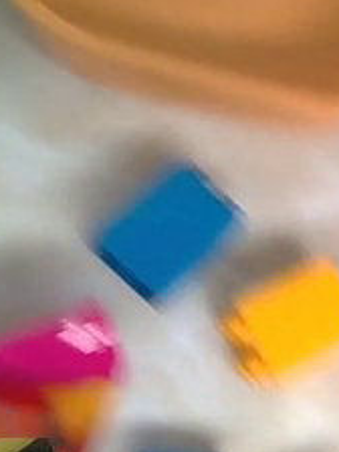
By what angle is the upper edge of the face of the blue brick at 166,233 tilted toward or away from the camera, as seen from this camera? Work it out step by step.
Normal (right, down, forward): x=0.10, y=-0.16, z=-0.98
Result: 9° away
